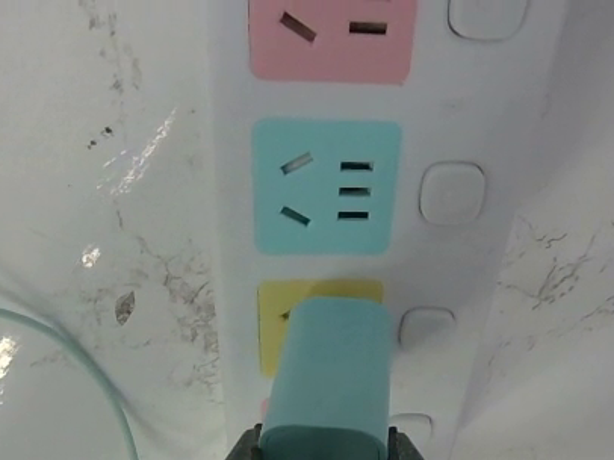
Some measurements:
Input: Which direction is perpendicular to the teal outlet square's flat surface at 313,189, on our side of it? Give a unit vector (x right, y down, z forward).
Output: [0.06, 0.44, -0.90]
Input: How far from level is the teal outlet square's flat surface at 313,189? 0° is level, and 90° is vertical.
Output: 1°
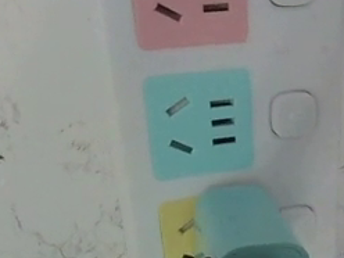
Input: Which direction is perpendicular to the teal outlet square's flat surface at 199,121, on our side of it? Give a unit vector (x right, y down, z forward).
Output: [0.14, 0.27, -0.95]
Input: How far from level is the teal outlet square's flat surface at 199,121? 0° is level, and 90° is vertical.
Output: 1°
